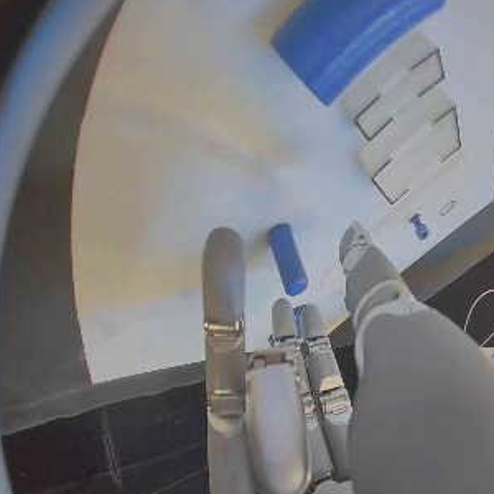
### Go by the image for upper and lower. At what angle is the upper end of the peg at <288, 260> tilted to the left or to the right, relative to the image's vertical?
18 deg left.

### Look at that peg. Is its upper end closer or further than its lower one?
Further.

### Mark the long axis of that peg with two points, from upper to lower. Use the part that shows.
<276, 225> and <299, 294>

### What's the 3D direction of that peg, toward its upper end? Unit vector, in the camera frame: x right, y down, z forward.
(-0.24, -0.75, 0.61)

